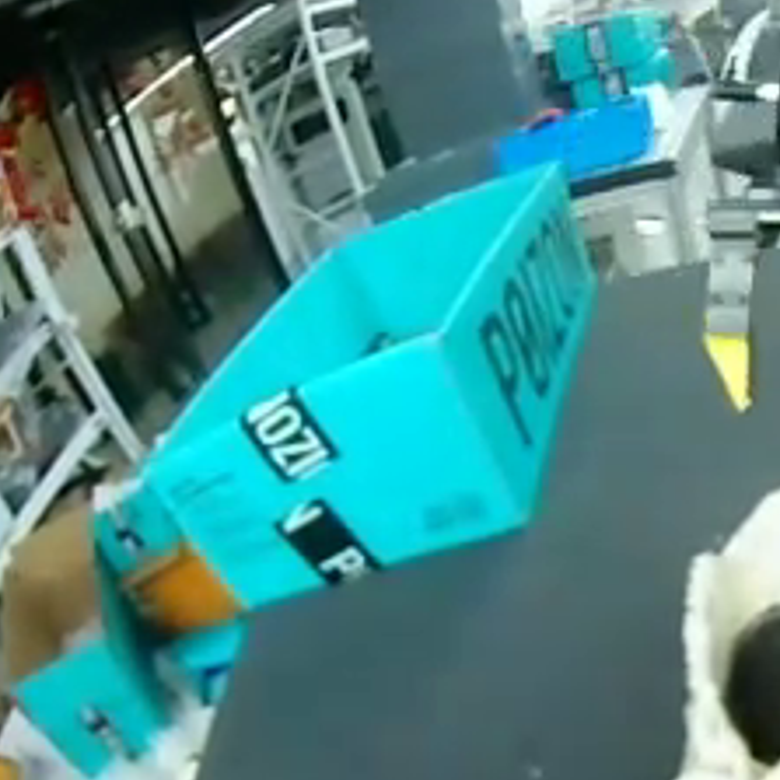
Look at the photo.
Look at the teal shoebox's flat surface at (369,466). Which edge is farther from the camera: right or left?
The left edge.
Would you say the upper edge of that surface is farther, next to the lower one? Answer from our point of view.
No.
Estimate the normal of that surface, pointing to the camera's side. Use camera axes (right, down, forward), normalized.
x=-0.29, y=0.52, z=-0.80
